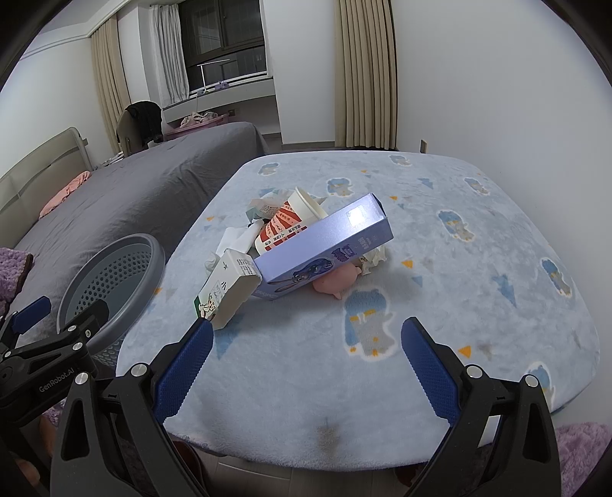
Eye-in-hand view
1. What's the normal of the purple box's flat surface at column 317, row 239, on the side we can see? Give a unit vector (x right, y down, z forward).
x=-0.46, y=-0.33, z=-0.83
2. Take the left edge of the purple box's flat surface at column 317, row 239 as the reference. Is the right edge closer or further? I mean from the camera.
closer
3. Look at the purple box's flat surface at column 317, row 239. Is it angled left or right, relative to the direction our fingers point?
left
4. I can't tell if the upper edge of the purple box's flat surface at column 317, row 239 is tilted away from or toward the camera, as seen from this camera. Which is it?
away from the camera
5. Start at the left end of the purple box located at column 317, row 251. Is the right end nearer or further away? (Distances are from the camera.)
nearer
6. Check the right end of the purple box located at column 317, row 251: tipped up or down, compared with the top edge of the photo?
up
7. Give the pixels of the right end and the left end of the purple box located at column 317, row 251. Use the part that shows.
column 386, row 214 and column 249, row 287
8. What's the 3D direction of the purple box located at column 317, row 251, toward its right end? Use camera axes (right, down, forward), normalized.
x=0.85, y=-0.46, z=-0.26
